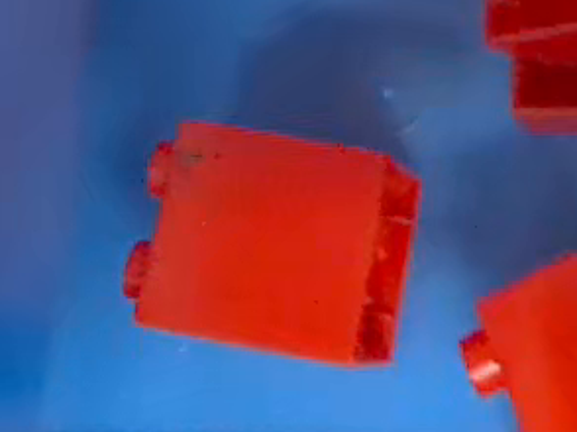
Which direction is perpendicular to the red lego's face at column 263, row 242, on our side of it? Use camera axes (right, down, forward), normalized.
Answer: (-0.25, -0.09, -0.96)
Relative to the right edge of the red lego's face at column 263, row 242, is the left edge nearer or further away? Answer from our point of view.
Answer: Further away.
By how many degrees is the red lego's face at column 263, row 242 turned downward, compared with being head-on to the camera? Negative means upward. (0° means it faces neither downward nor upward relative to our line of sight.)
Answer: -4
